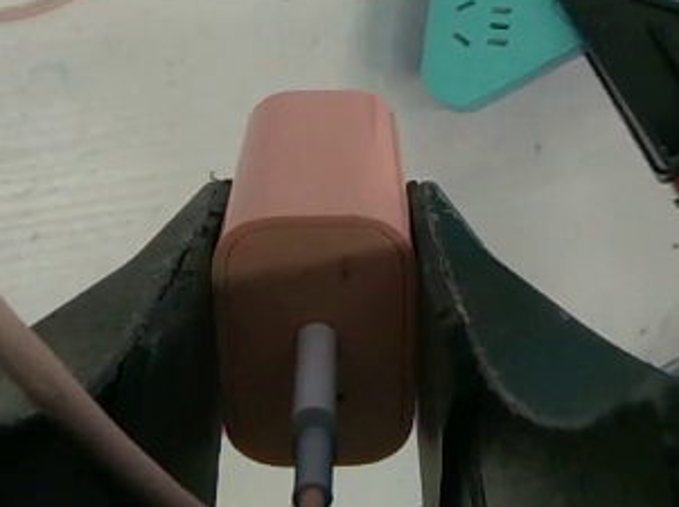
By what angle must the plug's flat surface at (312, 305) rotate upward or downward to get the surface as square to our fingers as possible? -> turn it downward by 40°
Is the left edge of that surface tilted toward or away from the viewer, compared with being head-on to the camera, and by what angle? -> 0°
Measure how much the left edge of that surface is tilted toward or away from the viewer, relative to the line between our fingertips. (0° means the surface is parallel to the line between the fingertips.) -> toward the viewer by 3°
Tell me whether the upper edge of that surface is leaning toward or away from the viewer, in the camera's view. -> toward the viewer
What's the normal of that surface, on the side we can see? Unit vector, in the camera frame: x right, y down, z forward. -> [0.03, 0.37, -0.93]
